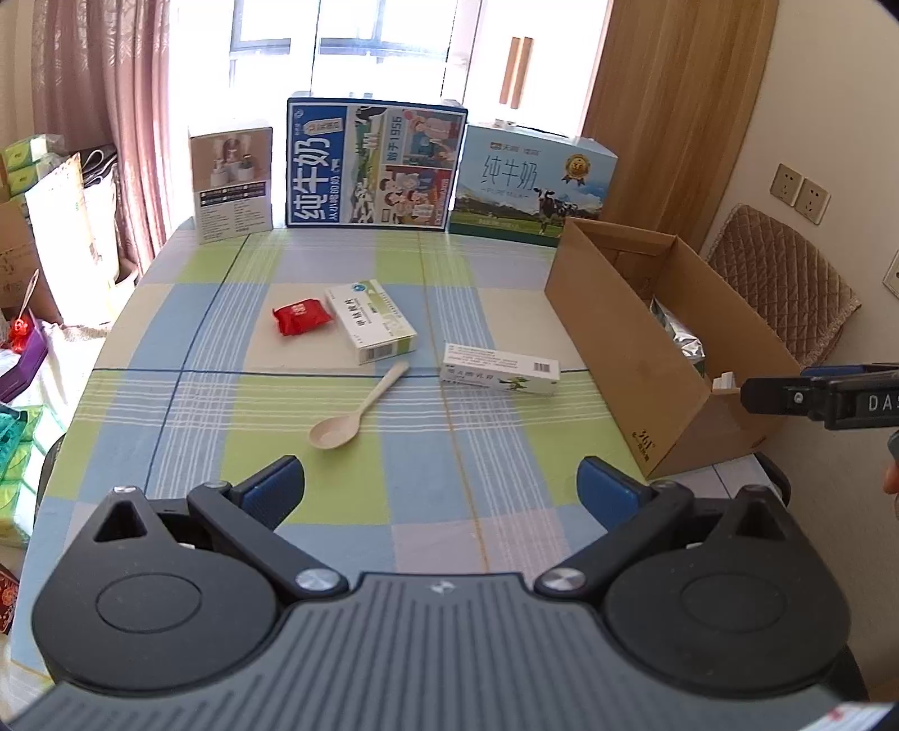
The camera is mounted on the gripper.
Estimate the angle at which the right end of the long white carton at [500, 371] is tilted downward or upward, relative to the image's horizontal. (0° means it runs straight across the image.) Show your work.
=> Ends: right [559, 379]; left [441, 362]
Result: 8 degrees down.
